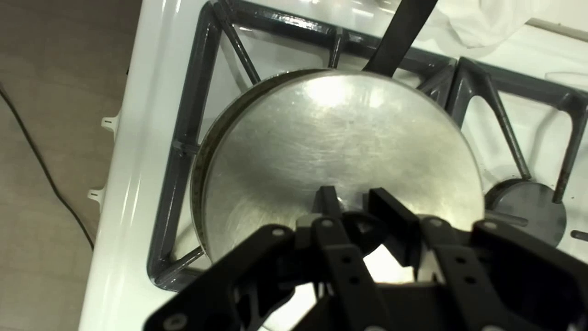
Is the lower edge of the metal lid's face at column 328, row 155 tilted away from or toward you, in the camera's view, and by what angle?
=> Away by 2 degrees
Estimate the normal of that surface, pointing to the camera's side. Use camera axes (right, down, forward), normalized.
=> [0.05, 0.07, -1.00]
